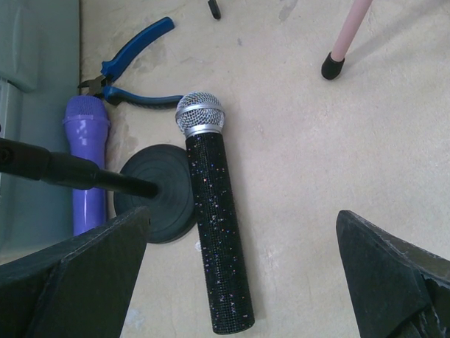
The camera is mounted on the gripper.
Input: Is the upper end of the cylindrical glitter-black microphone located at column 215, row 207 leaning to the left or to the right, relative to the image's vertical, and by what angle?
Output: To the left by 10 degrees.
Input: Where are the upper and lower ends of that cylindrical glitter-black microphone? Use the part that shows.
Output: column 196, row 92 and column 236, row 332
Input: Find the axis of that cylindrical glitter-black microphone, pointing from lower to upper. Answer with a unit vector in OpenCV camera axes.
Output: x=-0.17, y=-0.96, z=0.21
